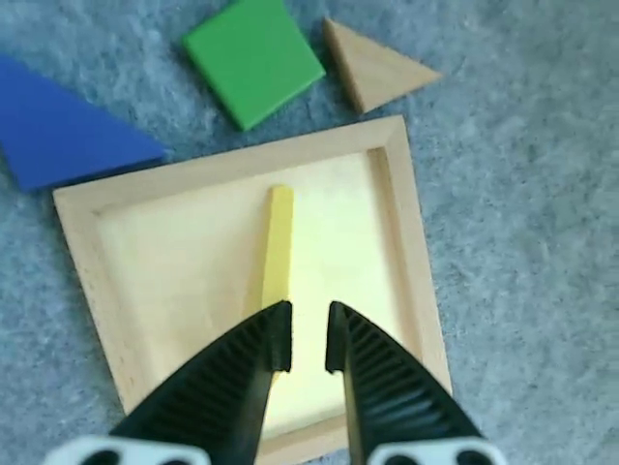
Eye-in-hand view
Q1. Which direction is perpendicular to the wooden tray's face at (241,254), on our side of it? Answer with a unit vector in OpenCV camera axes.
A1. (0.20, 0.13, -0.97)

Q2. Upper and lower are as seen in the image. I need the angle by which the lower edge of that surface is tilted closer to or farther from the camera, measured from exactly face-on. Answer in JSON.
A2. {"direction": "farther", "degrees": 10}

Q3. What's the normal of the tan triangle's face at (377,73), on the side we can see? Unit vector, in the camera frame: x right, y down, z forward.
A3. (0.23, 0.16, -0.96)

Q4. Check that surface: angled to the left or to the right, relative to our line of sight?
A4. Right.

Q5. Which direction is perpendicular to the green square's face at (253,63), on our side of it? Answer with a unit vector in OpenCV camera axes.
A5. (0.21, 0.16, -0.97)

